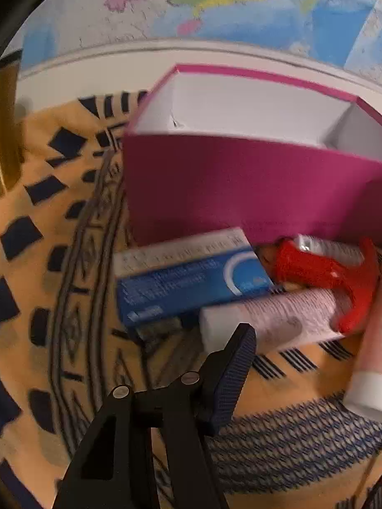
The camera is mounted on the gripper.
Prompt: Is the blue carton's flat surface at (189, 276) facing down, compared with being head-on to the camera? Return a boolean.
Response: false

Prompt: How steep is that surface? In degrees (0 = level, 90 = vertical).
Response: 1°

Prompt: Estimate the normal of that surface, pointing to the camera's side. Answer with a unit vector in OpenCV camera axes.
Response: [-0.02, -0.65, -0.76]

